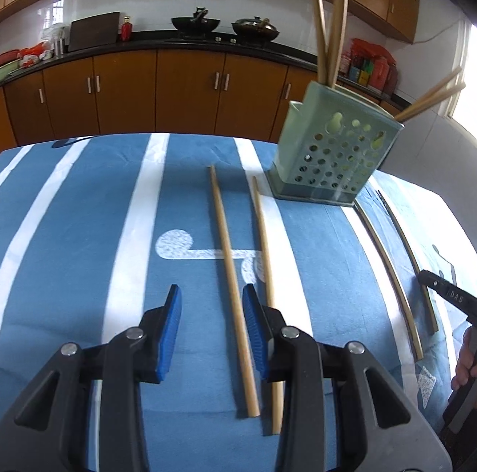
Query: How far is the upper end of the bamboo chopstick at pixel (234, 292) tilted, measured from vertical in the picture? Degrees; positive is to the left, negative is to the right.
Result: 10
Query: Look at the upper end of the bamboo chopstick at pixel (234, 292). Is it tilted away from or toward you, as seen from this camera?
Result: Away from me.
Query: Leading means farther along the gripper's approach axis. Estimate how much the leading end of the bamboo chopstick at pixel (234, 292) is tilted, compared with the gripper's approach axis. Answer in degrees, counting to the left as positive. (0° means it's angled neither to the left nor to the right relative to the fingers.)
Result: 7
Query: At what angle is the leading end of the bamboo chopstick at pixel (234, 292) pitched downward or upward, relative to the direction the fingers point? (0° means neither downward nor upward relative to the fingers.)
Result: 36 degrees upward.
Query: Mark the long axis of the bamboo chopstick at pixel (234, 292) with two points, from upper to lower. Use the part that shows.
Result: (211, 166) and (254, 416)
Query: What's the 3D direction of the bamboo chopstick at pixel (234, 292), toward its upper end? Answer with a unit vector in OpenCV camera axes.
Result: [-0.18, -0.78, 0.60]
